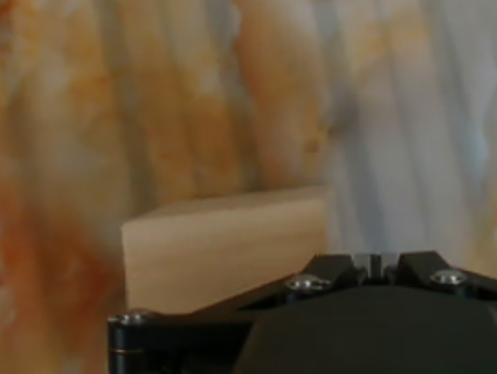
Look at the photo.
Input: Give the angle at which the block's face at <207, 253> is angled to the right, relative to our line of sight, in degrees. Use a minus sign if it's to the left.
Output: -14
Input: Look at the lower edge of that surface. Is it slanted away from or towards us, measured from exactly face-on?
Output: away
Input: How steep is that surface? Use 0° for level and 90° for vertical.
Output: 3°
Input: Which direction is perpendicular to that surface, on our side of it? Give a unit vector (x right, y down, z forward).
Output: [-0.19, 0.13, -0.97]
